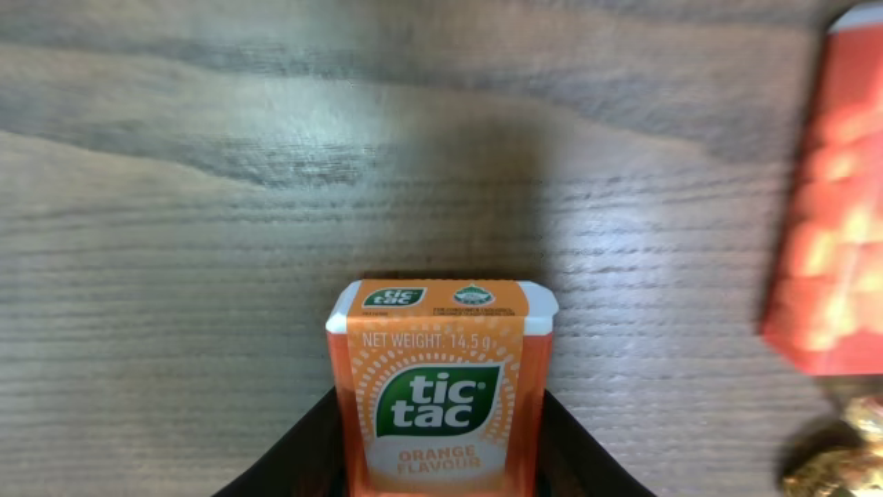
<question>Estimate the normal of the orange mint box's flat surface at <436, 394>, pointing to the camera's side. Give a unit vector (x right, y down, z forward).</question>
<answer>(0.03, 0.27, -0.96)</answer>
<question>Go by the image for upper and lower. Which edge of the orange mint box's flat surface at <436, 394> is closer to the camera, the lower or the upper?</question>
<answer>the upper edge</answer>
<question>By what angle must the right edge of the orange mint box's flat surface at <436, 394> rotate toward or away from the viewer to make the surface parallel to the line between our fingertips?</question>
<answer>turn it 5 degrees toward the viewer</answer>
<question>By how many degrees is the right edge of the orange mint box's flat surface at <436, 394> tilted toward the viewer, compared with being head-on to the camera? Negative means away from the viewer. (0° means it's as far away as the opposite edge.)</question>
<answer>-1</answer>
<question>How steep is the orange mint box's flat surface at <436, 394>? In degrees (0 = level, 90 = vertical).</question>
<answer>3 degrees</answer>
